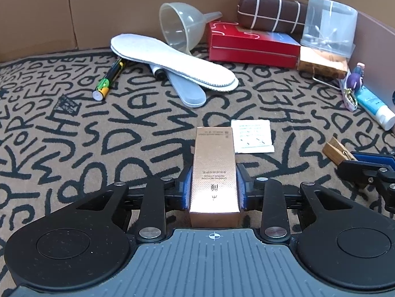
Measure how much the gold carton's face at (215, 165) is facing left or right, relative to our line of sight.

left by 2°

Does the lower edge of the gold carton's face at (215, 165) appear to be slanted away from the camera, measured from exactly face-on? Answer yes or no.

no

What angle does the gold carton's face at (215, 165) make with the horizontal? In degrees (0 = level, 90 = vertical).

8°

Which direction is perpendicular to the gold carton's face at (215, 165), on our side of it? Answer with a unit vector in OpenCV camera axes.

x=-0.09, y=-0.72, z=-0.69

